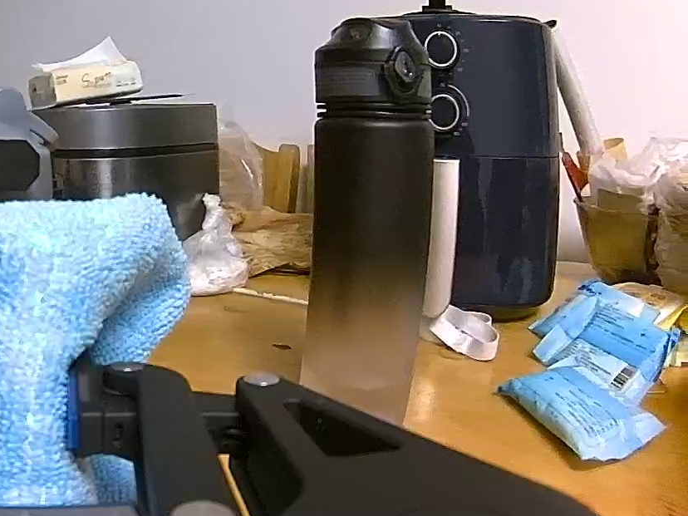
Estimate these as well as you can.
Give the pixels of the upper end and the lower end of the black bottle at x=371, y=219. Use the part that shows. x=366, y=18 and x=351, y=419
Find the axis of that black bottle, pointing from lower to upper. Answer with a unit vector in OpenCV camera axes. x=0.04, y=-0.96, z=-0.26
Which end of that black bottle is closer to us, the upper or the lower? The upper end.
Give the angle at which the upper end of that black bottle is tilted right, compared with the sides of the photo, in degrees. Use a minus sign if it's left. 2
